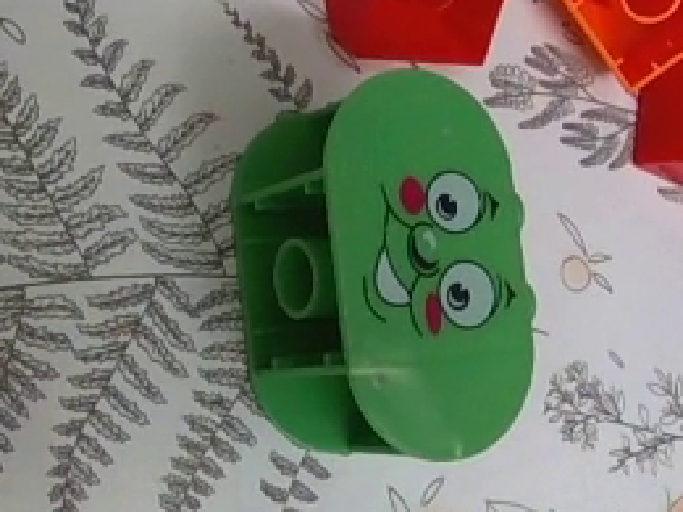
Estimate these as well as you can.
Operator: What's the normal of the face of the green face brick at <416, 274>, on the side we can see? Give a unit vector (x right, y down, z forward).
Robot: (0.56, -0.13, -0.82)
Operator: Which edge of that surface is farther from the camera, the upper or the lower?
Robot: Upper
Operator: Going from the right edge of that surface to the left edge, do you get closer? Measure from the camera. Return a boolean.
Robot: True
